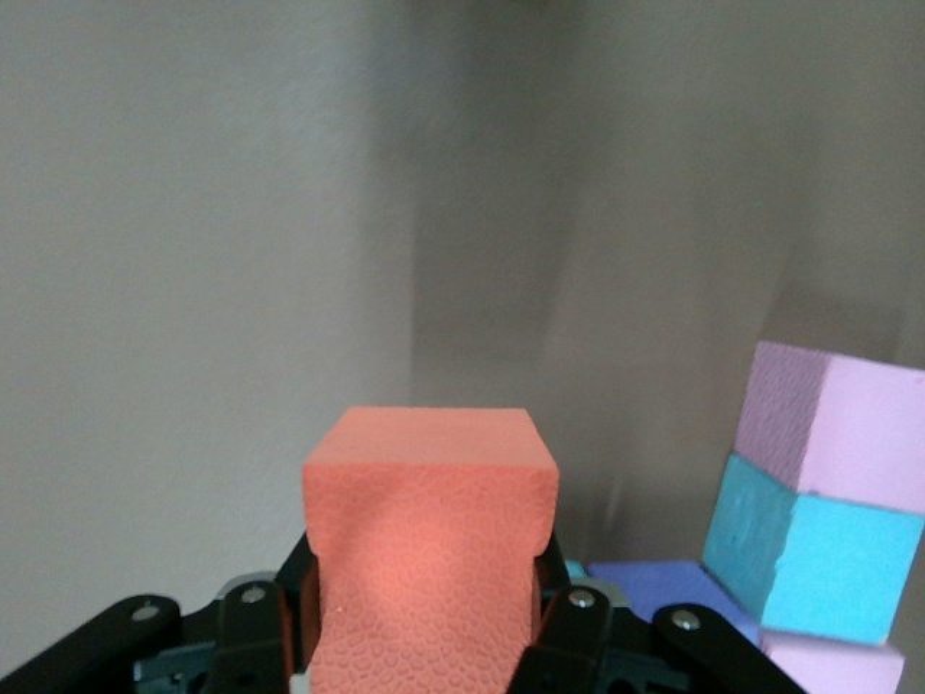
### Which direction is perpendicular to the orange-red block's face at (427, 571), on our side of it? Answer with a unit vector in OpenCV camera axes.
(0.00, 0.10, -0.99)

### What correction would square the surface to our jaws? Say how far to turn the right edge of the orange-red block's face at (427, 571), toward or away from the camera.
0 degrees.

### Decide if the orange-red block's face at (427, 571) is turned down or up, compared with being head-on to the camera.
Down.

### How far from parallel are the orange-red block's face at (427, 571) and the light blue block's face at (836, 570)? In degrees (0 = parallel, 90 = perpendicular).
3 degrees.

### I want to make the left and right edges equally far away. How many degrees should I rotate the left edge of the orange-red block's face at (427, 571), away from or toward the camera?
Turn it 4 degrees toward the camera.

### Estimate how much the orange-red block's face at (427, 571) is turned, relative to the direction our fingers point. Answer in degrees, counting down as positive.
1

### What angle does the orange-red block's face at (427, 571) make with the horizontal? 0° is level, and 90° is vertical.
5 degrees.

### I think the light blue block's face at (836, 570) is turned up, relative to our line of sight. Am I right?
No.

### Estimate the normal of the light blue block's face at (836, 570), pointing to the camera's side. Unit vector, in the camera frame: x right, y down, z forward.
(0.05, 0.12, -0.99)

